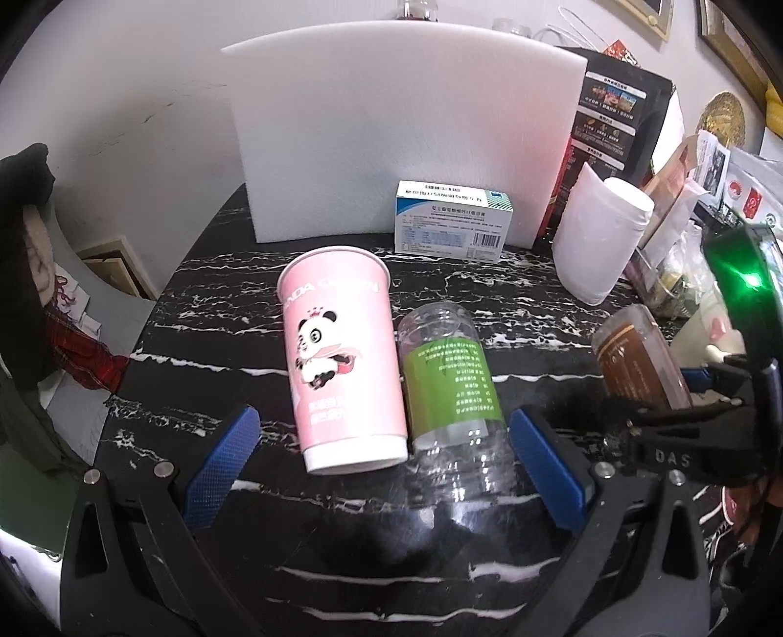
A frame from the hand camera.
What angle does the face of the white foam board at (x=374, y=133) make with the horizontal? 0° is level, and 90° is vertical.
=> 88 degrees
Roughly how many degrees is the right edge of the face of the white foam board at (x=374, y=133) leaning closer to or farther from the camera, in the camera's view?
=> closer by 6 degrees
